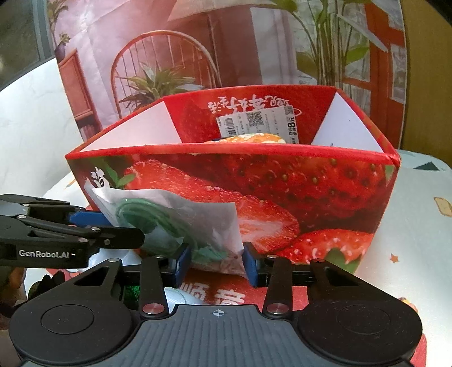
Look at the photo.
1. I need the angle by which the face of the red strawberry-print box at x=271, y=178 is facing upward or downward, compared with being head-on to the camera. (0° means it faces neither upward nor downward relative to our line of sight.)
34 degrees downward
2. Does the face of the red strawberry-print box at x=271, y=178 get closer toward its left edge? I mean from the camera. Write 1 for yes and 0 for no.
0
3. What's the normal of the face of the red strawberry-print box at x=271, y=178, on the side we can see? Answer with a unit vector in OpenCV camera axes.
(-0.32, 0.57, -0.76)
